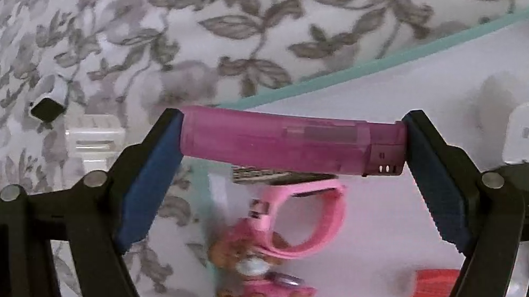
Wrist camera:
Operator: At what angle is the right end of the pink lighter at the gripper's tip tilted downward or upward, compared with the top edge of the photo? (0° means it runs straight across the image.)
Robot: 7 deg downward
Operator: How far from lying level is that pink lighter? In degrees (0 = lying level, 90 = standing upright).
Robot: 14 deg
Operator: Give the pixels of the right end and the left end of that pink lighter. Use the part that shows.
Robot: [405, 153] and [178, 126]
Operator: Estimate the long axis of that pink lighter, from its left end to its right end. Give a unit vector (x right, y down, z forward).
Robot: (0.99, 0.14, -0.08)
